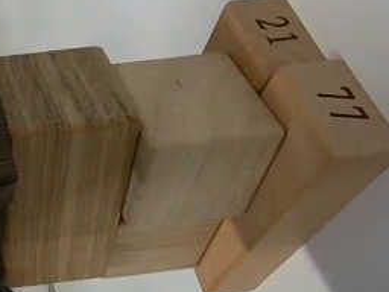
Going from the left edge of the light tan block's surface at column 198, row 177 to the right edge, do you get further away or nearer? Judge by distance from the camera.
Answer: further away
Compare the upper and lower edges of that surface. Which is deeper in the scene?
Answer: the lower edge
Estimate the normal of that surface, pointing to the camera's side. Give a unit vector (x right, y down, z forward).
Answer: x=0.36, y=0.70, z=-0.62
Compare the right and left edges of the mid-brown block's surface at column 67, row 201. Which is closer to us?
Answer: the left edge
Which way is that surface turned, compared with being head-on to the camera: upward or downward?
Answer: downward
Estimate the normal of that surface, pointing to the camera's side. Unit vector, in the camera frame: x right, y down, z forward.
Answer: x=0.40, y=0.67, z=-0.62
